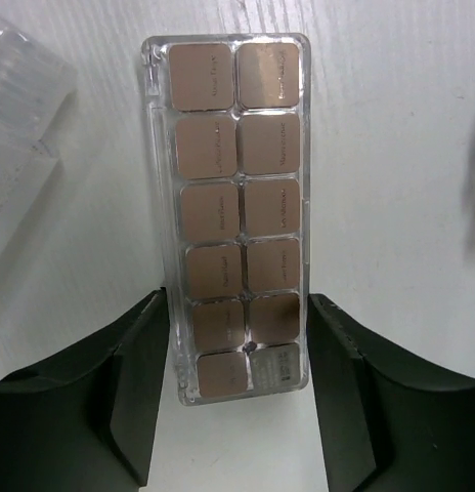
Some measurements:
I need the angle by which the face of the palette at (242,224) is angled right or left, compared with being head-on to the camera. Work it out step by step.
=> Normal (right, down, forward): (0.24, 0.28, -0.93)
Result: 15° right
